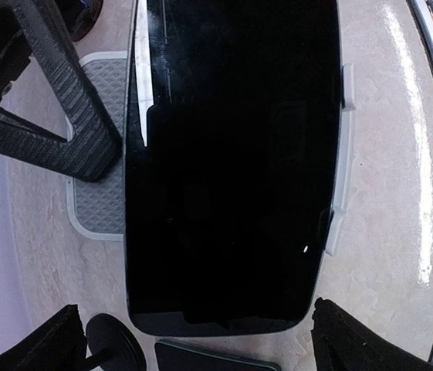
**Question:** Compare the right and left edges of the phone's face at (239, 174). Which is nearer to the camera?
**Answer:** the left edge

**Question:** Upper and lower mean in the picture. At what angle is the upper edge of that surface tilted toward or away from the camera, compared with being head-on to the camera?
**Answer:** 8 degrees toward the camera

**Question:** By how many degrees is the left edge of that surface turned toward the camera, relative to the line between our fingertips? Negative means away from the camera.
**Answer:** 1

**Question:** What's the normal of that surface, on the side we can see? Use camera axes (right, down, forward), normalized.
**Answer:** x=0.09, y=0.18, z=-0.98

